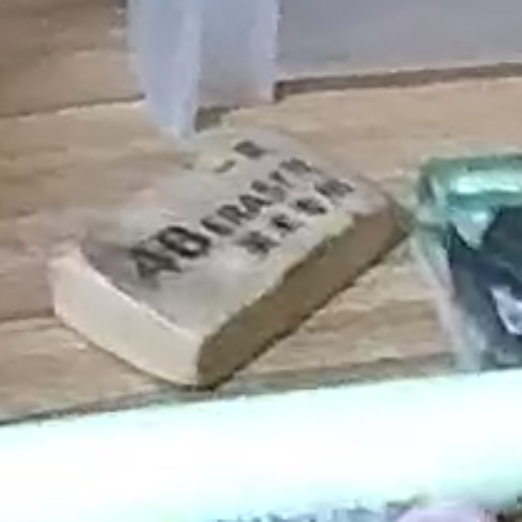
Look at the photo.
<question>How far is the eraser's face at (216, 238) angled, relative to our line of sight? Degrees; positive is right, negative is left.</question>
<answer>5</answer>
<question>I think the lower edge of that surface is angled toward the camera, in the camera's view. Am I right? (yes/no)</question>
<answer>yes</answer>
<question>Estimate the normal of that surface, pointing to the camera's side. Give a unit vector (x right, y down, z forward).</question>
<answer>[0.07, -0.77, -0.64]</answer>
